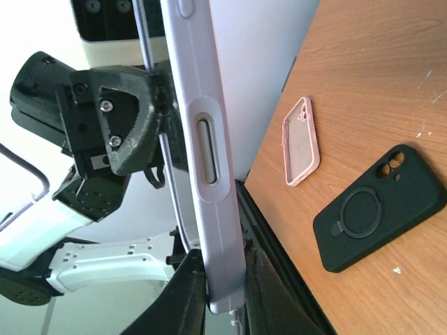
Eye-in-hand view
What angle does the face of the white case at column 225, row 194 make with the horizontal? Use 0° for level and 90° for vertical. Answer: 88°.
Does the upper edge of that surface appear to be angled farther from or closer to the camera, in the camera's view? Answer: Closer.
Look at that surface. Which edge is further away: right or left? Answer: Right.
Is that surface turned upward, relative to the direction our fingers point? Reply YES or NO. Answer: YES
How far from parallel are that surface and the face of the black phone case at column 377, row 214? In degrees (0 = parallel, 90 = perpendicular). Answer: 88°.
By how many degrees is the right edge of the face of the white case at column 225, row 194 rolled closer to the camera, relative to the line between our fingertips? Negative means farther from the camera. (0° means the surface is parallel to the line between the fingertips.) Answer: -11
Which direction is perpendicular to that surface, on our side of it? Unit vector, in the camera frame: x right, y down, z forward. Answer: (0.17, 0.22, -0.96)
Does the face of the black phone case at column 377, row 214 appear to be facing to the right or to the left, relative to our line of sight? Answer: Left.
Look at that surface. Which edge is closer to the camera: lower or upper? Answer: Lower.
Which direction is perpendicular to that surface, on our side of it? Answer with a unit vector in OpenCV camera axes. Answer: (-0.92, -0.28, -0.27)
